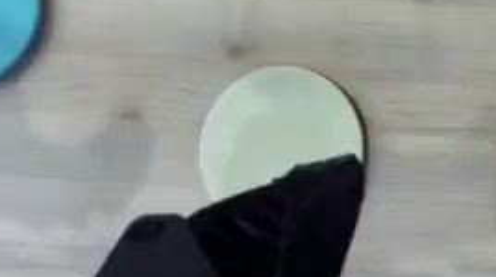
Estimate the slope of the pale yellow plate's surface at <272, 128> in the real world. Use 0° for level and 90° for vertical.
0 degrees
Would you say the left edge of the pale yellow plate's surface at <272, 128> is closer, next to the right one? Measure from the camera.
no
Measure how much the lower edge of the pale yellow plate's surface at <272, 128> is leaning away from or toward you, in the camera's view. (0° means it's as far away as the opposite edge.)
3 degrees toward me
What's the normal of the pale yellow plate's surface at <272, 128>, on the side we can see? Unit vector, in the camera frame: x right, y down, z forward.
(-0.45, -0.04, -0.89)
